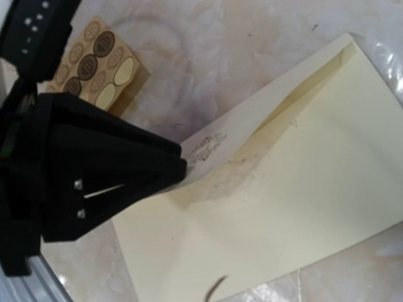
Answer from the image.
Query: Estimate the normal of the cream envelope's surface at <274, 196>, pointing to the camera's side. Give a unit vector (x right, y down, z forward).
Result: x=-0.51, y=-0.14, z=-0.85
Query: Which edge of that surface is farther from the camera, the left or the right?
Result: Left
